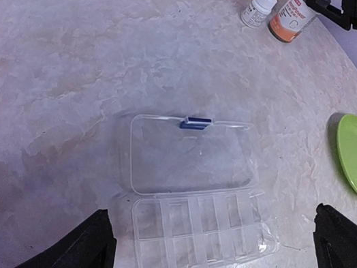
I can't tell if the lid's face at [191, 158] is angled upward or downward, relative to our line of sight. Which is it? upward
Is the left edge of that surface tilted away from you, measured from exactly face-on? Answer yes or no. no
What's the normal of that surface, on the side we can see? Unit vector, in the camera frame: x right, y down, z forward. [0.33, -0.36, -0.87]
